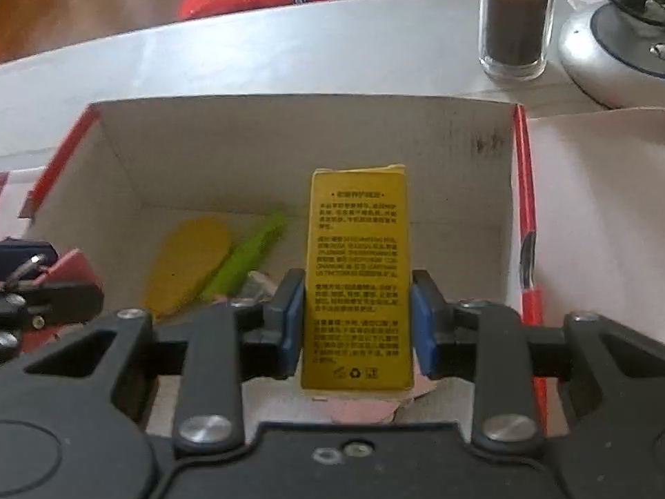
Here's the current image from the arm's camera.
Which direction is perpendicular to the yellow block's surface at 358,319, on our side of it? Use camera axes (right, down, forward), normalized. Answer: x=-0.06, y=-0.32, z=-0.94
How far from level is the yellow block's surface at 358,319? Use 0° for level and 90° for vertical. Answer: 15 deg.
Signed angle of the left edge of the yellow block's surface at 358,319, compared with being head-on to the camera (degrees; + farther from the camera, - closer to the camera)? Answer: 1
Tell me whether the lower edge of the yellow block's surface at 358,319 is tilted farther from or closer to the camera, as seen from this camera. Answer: Closer to the camera.
